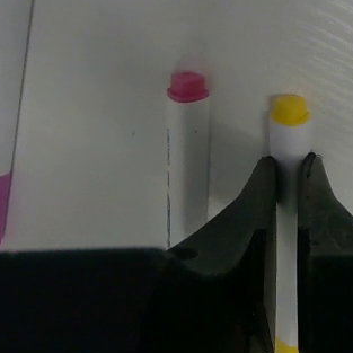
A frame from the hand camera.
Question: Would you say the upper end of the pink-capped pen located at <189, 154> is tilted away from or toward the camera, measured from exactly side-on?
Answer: toward

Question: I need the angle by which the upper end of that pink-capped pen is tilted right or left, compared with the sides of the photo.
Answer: 1 degree left

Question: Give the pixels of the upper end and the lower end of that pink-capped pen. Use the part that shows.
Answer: <187, 70> and <190, 241>

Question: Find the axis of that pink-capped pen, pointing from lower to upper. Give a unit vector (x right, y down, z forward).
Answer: (-0.04, -0.89, -0.46)

